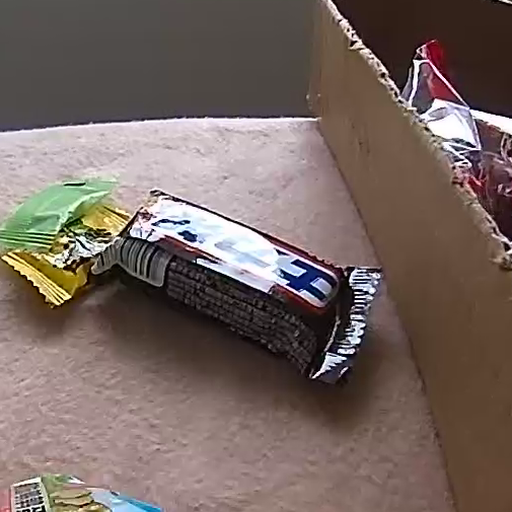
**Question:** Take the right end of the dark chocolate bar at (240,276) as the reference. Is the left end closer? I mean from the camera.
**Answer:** no

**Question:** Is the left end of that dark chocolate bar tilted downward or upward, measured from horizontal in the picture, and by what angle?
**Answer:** 26° up

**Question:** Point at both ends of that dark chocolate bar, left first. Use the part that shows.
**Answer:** (113,216) and (364,340)

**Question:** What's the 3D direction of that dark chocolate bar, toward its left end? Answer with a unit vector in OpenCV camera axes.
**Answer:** x=-0.90, y=-0.42, z=0.12

